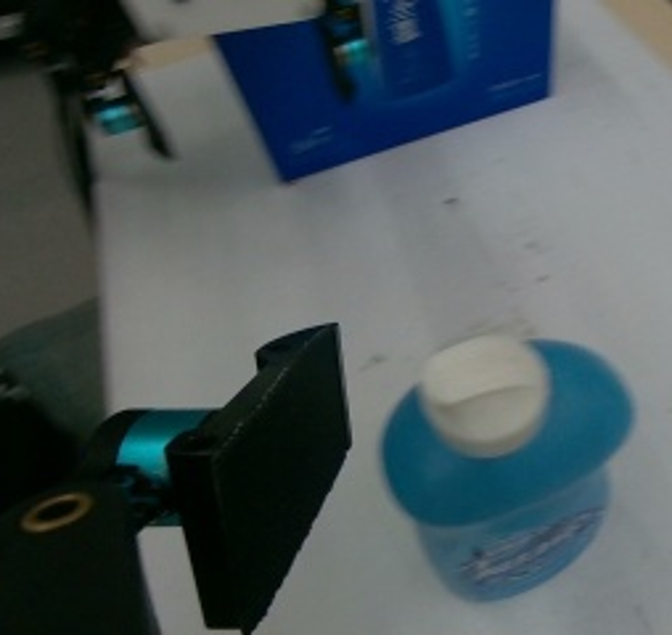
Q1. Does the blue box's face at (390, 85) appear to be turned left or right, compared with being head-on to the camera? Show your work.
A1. Normal (right, down, forward): (0.27, 0.75, -0.61)
Result: Right.

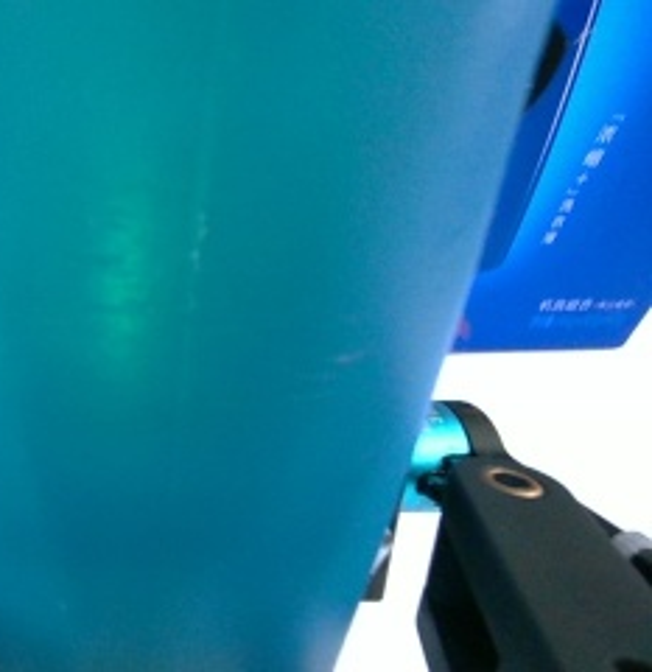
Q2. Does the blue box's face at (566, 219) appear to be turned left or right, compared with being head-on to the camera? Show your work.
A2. Normal (right, down, forward): (0.37, 0.56, -0.74)
Result: Right.

